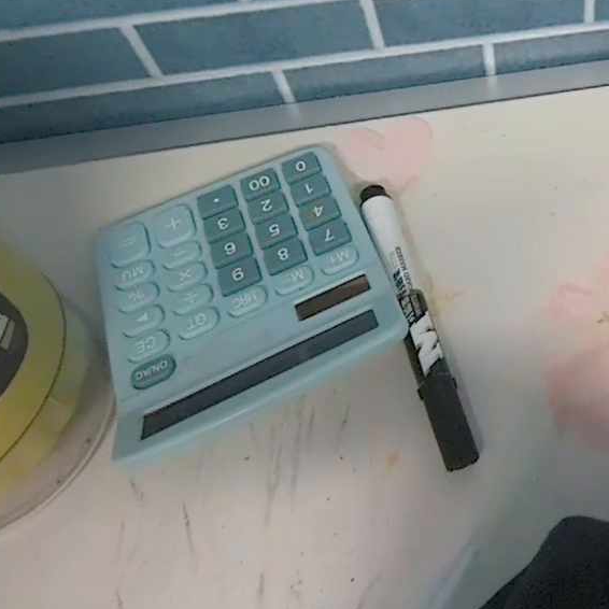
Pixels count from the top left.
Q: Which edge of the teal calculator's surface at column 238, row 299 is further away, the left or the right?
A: Left.
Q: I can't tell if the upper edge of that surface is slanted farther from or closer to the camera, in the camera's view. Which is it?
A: Farther.
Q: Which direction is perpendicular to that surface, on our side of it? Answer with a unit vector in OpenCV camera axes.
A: [-0.31, -0.59, -0.74]
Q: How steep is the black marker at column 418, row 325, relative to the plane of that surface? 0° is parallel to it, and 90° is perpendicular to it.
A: 10°.
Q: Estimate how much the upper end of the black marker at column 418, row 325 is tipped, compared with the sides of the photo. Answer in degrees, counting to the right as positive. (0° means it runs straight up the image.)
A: -18
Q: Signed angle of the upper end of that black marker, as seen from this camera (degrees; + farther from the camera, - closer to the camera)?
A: 28
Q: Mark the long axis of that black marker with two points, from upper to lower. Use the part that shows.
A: column 373, row 183 and column 463, row 468
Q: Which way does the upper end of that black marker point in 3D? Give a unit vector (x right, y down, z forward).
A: [-0.21, -0.83, 0.51]
